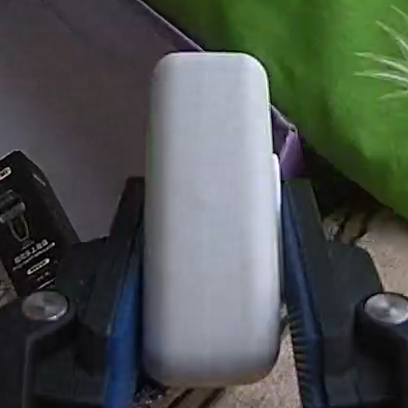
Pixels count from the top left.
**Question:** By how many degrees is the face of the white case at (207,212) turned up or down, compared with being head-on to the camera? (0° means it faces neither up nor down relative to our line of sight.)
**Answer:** Up by 17 degrees.

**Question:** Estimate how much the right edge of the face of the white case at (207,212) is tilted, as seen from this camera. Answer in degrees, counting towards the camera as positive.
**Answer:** -1

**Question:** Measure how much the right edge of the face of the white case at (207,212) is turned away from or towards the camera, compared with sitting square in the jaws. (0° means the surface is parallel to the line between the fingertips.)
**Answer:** Away by 2 degrees.

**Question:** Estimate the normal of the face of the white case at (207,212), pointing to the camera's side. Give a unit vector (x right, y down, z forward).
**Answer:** (0.02, -0.30, -0.95)

